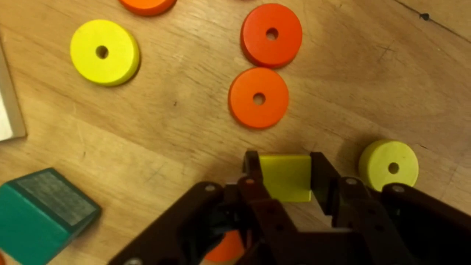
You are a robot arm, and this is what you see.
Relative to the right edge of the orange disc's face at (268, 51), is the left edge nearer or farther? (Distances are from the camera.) Nearer.
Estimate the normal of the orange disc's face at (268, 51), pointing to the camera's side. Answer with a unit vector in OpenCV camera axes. x=0.07, y=0.06, z=-1.00
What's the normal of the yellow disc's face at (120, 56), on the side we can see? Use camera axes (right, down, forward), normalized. x=0.08, y=0.07, z=-0.99
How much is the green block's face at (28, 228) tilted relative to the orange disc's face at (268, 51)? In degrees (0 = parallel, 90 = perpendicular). 1°.
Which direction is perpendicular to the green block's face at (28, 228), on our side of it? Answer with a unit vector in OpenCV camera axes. x=0.08, y=0.06, z=-0.99
